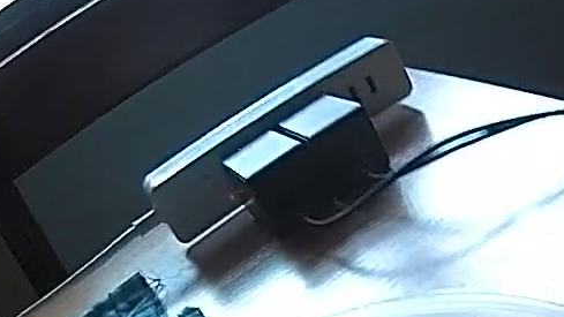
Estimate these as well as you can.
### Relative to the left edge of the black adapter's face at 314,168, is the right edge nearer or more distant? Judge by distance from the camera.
more distant

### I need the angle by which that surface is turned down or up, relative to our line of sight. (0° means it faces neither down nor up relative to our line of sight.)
0 degrees

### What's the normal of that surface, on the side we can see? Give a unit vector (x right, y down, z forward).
x=0.22, y=-0.01, z=-0.98

